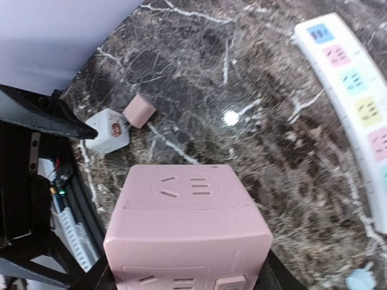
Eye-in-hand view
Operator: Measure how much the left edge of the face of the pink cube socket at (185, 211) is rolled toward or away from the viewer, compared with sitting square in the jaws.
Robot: 3° toward the viewer.
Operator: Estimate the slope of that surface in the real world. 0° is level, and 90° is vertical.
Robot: 62°.
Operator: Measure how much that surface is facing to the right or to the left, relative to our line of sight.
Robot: 3° to the right.
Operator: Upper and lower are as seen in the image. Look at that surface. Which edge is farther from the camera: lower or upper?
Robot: The upper edge.
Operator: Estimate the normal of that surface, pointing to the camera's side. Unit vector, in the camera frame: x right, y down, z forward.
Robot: x=0.05, y=-0.94, z=-0.33
